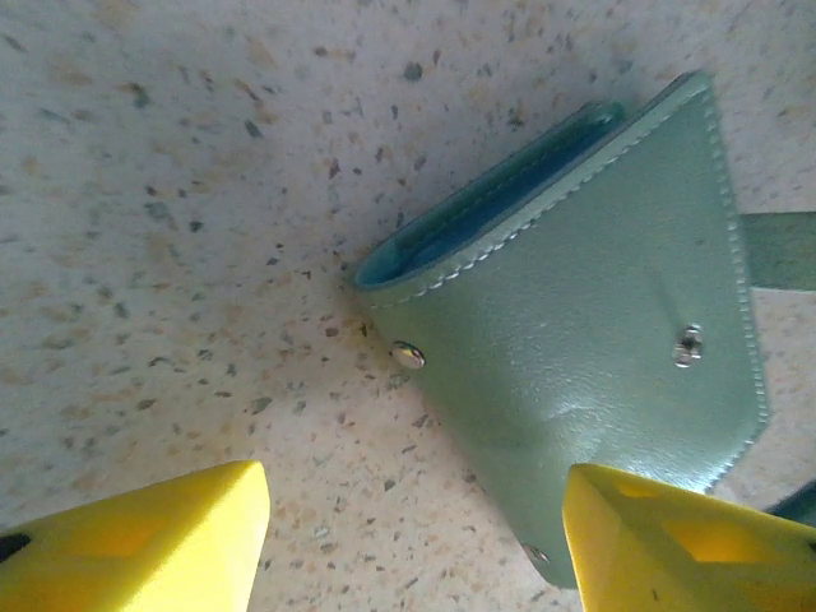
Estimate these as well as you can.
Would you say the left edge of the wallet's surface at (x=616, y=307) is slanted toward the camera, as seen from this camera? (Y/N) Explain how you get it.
Normal (right, down, forward): [0.40, 0.28, -0.87]
Result: Y
